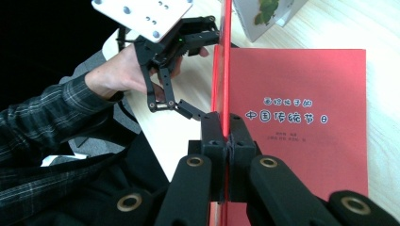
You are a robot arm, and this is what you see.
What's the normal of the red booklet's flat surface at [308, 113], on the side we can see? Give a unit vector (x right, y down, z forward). (-0.13, -0.19, -0.97)
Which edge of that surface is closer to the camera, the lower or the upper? the lower edge
